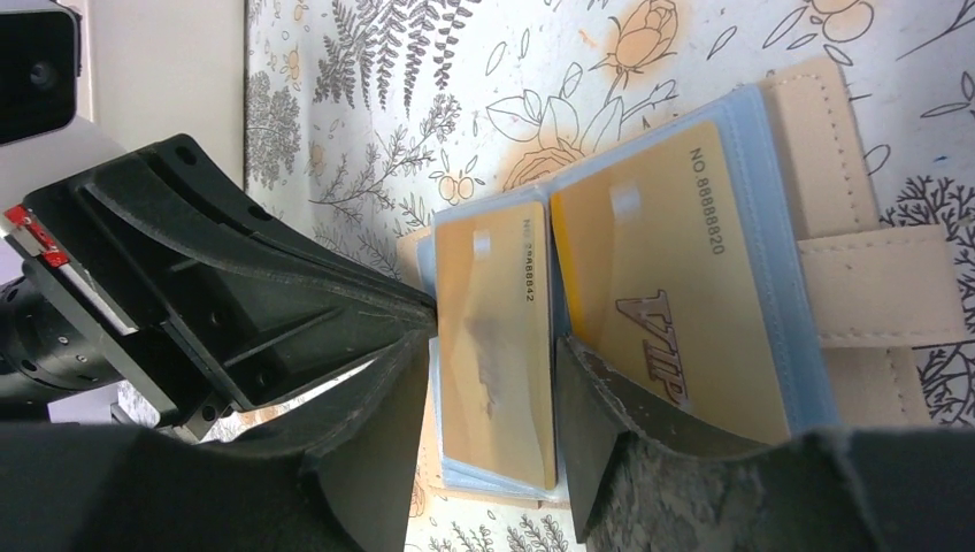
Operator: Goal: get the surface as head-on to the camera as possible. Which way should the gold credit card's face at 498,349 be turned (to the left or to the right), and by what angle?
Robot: Turn it 44° right
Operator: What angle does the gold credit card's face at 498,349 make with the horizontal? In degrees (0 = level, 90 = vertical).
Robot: 2°
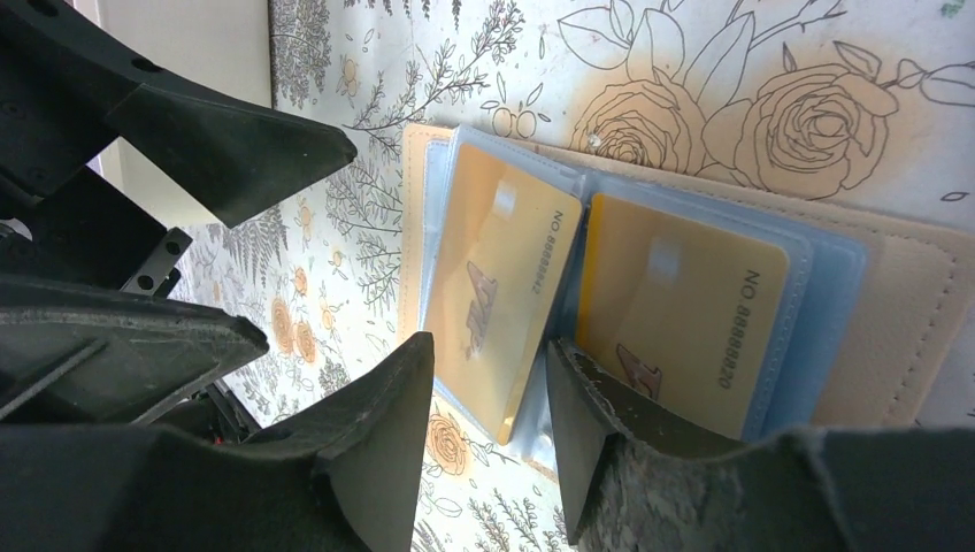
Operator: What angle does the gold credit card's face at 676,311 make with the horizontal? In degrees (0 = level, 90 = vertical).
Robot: 3°
